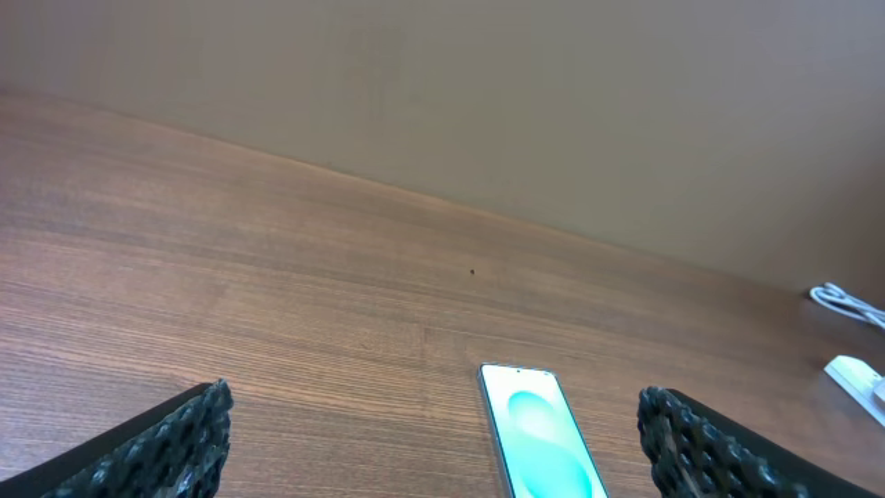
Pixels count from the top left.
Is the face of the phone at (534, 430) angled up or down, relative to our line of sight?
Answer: Up.
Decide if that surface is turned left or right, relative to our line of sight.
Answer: Right.
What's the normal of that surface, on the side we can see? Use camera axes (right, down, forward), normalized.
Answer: (0.27, -0.83, -0.49)
